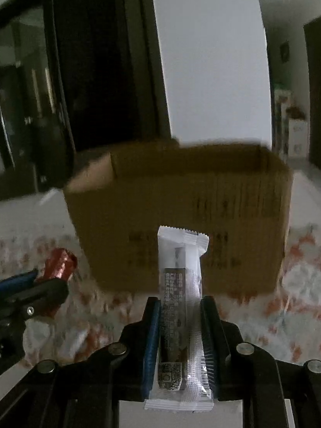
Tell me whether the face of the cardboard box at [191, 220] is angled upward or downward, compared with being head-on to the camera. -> down
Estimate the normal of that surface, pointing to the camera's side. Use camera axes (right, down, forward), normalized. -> (-0.20, 0.50, -0.84)
